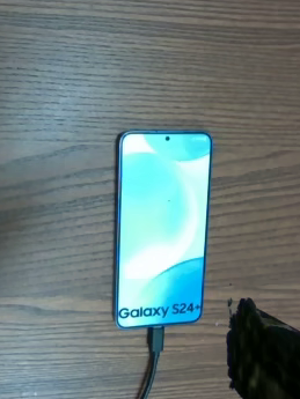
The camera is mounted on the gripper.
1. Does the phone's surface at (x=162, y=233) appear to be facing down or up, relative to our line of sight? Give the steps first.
Normal (right, down, forward): [0.38, 0.17, -0.91]
Result: down
